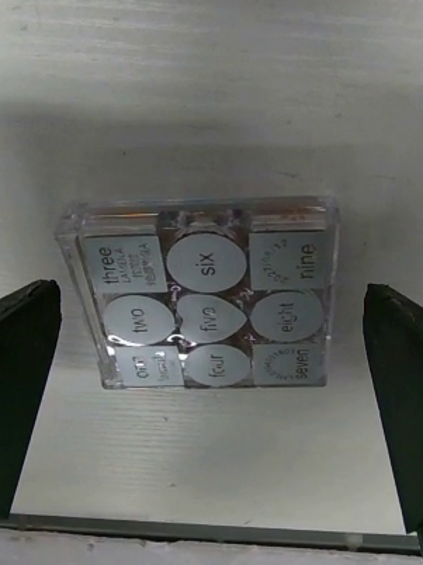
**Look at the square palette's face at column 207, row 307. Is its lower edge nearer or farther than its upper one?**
Farther.

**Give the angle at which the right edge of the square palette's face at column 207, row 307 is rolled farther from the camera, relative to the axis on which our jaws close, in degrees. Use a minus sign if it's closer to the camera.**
0

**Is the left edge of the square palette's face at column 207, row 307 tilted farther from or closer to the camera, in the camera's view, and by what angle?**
Farther by 3 degrees.

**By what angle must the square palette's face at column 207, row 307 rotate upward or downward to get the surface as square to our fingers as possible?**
Turn it down by 11 degrees.

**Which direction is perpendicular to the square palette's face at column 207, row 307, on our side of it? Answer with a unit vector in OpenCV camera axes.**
x=-0.03, y=0.70, z=-0.71

